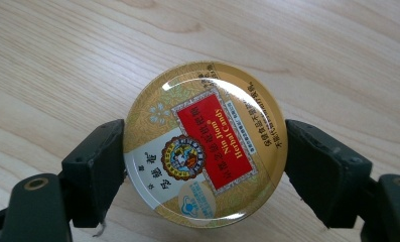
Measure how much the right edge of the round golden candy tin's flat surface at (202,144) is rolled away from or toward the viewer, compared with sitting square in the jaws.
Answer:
Toward the viewer by 2 degrees.
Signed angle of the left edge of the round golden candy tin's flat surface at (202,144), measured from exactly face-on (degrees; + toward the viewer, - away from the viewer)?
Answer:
2
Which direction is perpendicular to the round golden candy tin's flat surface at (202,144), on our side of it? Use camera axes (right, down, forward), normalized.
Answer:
(0.03, -0.02, -1.00)
